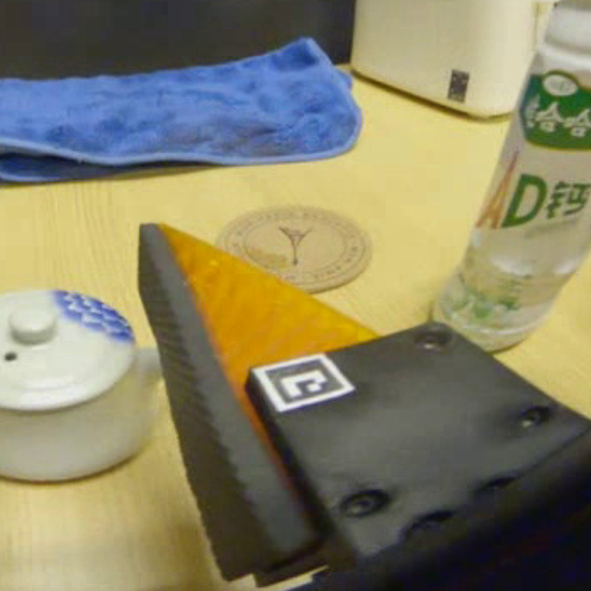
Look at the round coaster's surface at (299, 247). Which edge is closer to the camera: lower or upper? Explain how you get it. Normal (right, down, forward): [0.14, -0.70, -0.70]
Result: the lower edge
